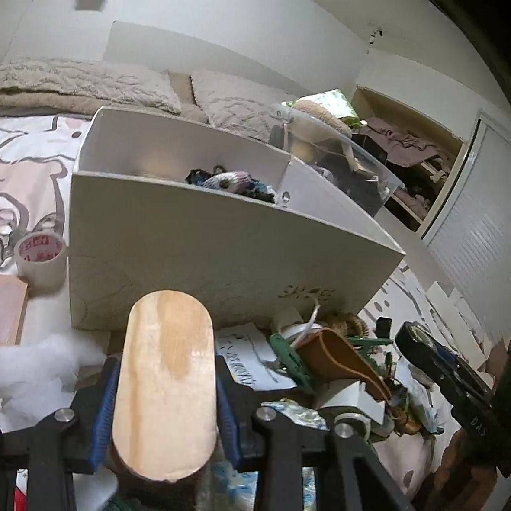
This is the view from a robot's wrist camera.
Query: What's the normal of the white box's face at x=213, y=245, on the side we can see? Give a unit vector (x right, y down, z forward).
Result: [0.38, 0.63, -0.68]
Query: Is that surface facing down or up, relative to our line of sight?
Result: down
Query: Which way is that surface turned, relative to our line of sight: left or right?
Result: right
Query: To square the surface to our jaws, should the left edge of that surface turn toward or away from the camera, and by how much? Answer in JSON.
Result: {"turn": "away", "degrees": 8}
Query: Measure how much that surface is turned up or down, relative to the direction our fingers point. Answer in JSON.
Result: {"direction": "down", "degrees": 32}
